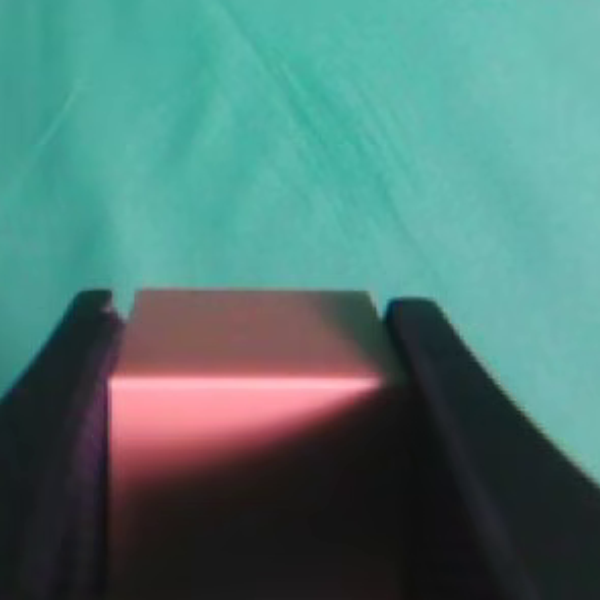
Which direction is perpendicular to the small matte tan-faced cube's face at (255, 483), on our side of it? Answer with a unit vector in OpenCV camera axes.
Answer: (0.06, 0.32, -0.94)
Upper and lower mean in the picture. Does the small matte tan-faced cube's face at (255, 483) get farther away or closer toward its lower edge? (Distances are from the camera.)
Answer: Farther away
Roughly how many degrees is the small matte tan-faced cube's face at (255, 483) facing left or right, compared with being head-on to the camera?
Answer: 1 deg right
